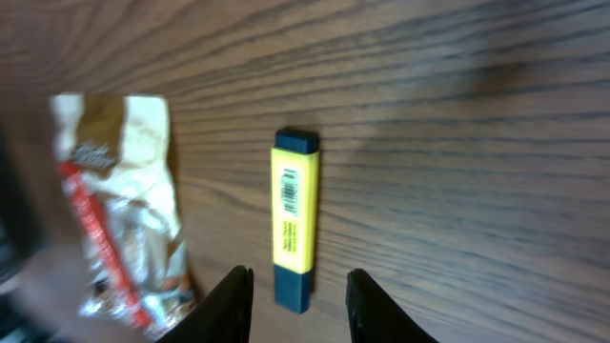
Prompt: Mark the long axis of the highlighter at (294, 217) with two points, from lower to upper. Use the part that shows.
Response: (293, 312) and (294, 129)

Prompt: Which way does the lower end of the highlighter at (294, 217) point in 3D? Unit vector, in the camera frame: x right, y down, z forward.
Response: [-0.02, 0.92, 0.40]

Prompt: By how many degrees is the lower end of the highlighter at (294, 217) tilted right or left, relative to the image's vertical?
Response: 0 degrees

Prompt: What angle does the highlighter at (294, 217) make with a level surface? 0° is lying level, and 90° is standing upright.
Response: 1 degree

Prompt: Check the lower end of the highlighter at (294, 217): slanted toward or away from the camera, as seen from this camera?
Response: away from the camera

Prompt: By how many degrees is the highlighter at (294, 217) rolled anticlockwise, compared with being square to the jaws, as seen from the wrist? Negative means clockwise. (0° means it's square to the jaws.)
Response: -1

